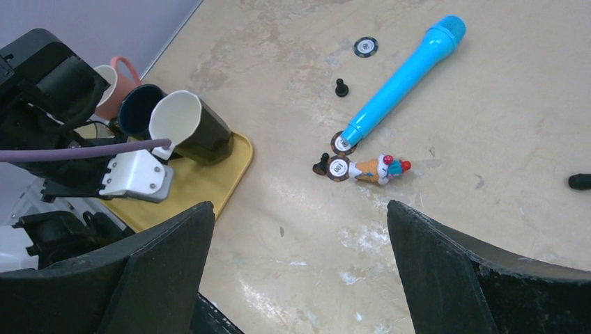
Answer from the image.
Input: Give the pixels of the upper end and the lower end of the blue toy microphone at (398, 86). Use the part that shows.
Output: (461, 19) and (346, 141)
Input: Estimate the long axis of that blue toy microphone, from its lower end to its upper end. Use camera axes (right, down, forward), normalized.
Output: x=0.69, y=-0.73, z=-0.02
